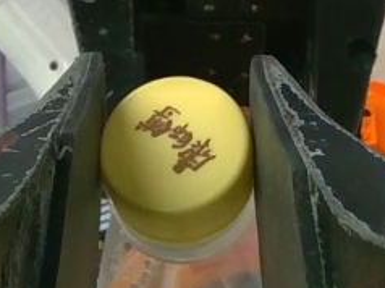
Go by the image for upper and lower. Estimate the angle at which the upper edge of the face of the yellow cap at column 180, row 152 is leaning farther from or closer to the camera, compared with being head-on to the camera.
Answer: farther by 20°
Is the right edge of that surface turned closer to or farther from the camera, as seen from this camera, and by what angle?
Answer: closer by 4°
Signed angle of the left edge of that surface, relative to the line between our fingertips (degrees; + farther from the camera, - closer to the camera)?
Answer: 3
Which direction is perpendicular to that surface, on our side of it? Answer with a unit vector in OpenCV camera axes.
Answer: x=-0.06, y=-0.35, z=-0.93
